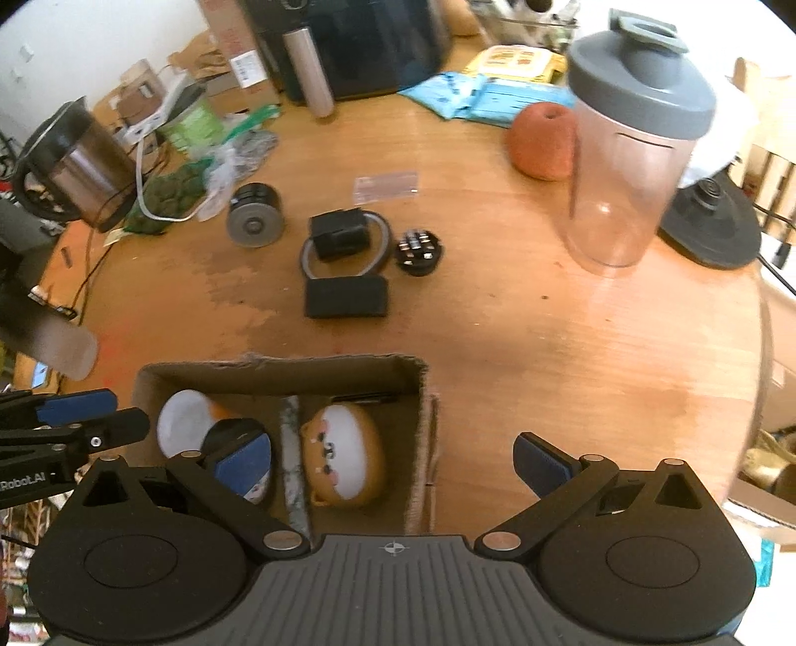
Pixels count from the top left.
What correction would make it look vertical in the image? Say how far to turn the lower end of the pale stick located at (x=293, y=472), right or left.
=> turn it left by 6 degrees
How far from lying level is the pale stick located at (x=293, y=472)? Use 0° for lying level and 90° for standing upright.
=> 2 degrees
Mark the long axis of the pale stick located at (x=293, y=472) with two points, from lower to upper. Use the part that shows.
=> (x=303, y=549) and (x=286, y=396)
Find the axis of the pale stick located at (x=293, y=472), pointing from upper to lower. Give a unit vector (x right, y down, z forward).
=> [0.16, 0.88, -0.45]
